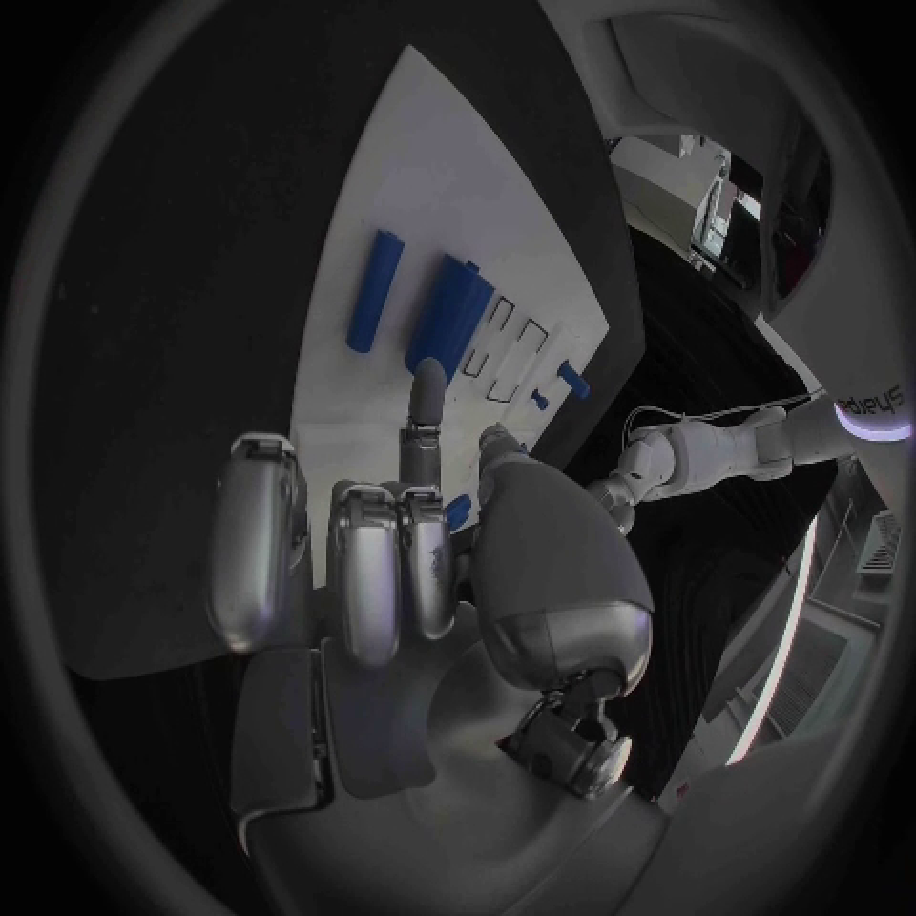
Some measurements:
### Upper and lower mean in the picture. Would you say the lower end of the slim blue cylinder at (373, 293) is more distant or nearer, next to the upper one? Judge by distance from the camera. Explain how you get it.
Ends: lower (356, 351); upper (393, 234)
Axis, upper to lower (right, down, forward): [-0.46, 0.72, 0.51]
Result: More distant

